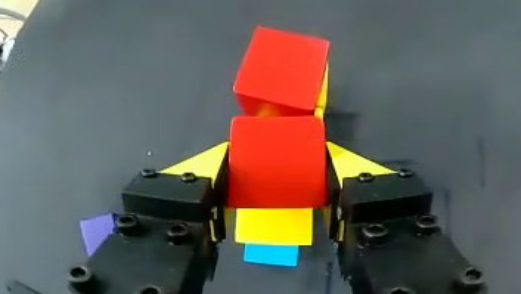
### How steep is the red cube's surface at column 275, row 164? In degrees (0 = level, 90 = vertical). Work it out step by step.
Normal (right, down, forward): x=-0.07, y=-0.10, z=-0.99
Up: x=-0.13, y=-0.26, z=-0.96
Result: 10 degrees

